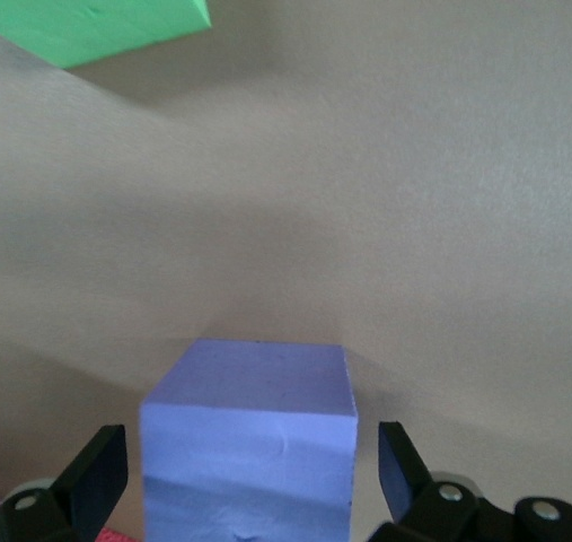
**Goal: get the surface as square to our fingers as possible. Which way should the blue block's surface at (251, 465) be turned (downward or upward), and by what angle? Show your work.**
Normal (right, down, forward): [-0.05, 0.14, -0.99]
Fingers: [-0.02, -0.11, 0.99]
Result: Turn it 1° upward.

